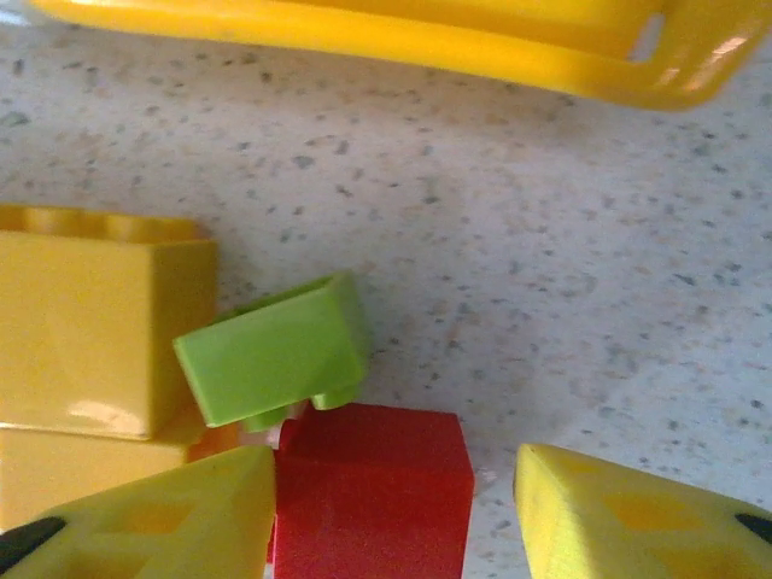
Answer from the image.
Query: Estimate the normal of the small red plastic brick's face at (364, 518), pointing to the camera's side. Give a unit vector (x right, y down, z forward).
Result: [0.00, 0.11, -0.99]
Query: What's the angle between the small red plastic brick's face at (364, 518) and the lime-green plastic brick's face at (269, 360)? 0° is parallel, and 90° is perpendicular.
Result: 3°
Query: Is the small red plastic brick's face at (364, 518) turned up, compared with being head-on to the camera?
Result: nope
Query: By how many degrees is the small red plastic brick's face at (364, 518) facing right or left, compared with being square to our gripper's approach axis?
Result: right by 1°
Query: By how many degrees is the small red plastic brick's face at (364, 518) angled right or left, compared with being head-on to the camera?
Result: left by 2°
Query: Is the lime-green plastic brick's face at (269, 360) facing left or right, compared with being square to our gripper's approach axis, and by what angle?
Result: left by 1°
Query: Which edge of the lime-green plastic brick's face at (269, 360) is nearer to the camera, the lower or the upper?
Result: the upper edge
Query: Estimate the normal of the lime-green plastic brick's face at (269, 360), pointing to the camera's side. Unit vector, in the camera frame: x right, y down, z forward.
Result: [-0.04, 0.13, -0.99]
